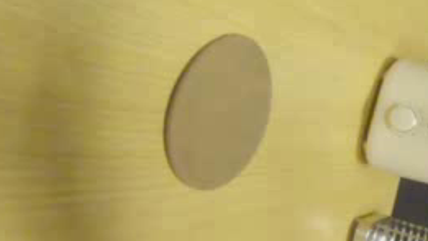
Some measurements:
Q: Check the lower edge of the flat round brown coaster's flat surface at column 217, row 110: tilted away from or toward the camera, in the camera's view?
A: away
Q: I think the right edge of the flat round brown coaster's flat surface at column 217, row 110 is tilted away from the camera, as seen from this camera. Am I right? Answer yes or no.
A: yes
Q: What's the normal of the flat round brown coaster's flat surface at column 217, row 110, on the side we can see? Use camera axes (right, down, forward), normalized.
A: [0.75, 0.28, -0.59]
